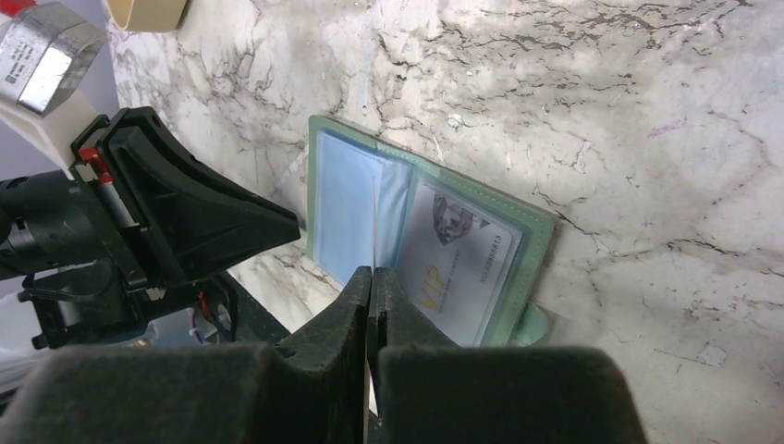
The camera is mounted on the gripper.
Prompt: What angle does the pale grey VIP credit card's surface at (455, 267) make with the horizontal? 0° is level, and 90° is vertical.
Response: 1°

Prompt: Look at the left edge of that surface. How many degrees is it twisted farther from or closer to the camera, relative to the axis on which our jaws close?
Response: Farther by 44°

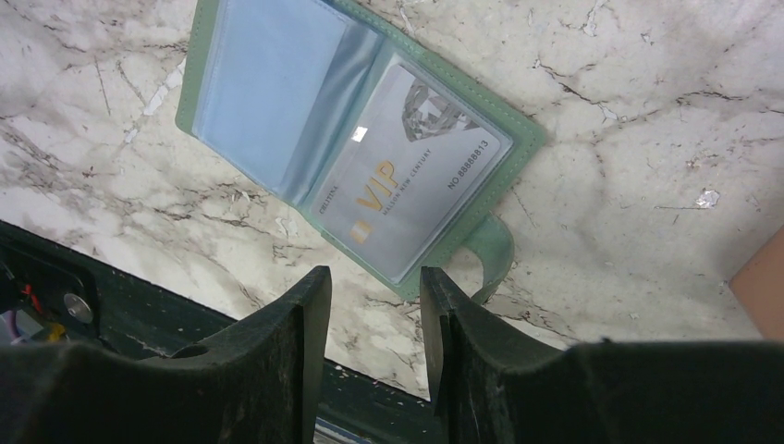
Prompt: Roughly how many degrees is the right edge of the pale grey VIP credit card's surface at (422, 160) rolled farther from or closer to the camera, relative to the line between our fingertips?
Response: Closer by 15°

